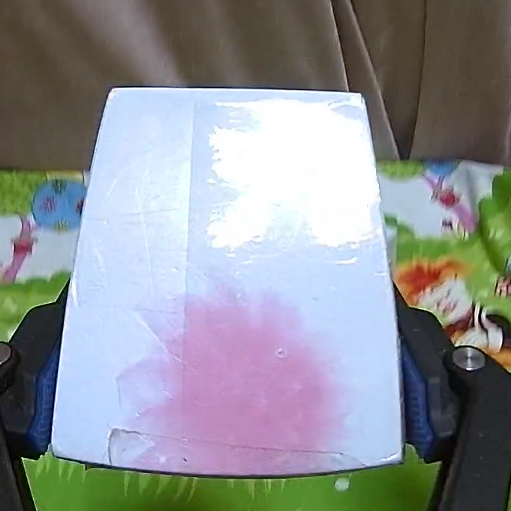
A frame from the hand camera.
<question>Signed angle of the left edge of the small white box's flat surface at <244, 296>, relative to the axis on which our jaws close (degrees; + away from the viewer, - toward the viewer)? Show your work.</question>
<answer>Normal (right, down, forward): x=0.05, y=-0.36, z=-0.93
Line between the fingertips: x=1.00, y=0.00, z=0.07
Result: 1</answer>
